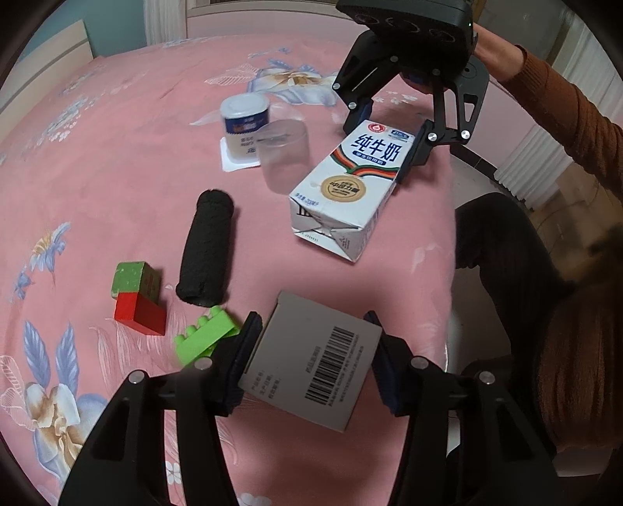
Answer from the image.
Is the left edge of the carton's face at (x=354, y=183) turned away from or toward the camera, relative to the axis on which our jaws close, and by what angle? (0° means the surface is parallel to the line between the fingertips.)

Away by 2°.

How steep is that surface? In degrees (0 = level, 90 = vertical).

10°.

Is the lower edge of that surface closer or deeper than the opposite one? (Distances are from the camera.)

Closer.

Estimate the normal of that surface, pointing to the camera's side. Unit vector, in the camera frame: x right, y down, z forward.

x=-0.03, y=-0.54, z=-0.84

